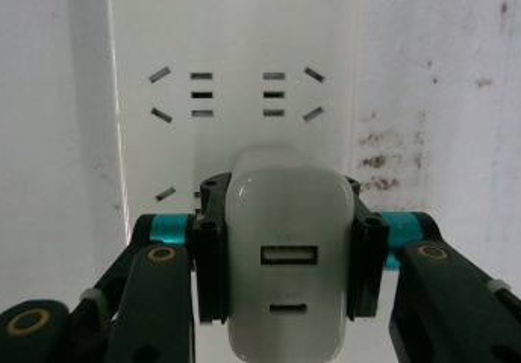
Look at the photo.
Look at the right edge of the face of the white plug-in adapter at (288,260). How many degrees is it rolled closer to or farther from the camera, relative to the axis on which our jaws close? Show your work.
Normal (right, down, forward): x=0.08, y=0.21, z=-0.97
Line between the fingertips: x=1.00, y=0.01, z=0.06
Result: 1 deg farther
